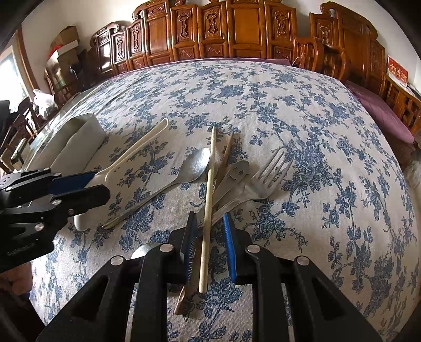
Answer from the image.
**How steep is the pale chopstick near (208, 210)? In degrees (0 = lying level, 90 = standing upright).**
1°.

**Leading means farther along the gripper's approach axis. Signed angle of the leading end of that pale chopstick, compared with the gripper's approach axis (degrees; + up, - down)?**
39

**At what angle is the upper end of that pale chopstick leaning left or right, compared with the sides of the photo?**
4° right.

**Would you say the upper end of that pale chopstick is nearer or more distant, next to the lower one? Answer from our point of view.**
More distant.

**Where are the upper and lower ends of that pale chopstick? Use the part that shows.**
(214, 126) and (201, 293)

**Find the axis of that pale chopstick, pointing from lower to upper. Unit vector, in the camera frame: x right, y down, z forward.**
(0.06, -0.78, 0.62)

